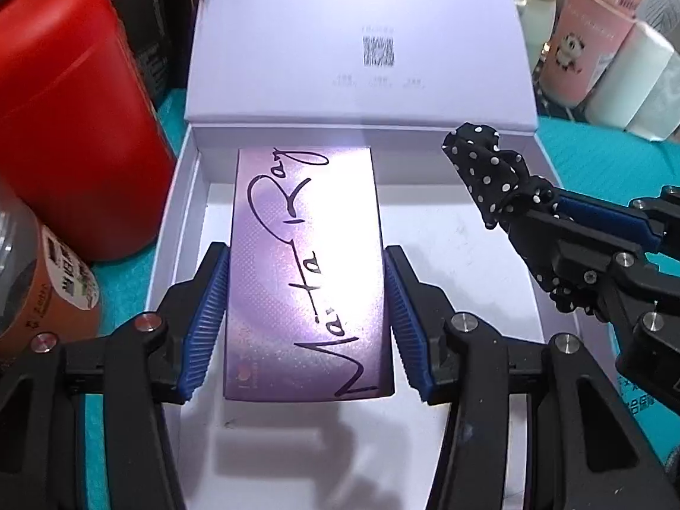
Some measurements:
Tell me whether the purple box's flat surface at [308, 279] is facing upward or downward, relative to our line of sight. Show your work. Normal (right, down, forward): (0.12, -0.31, -0.94)
Result: up
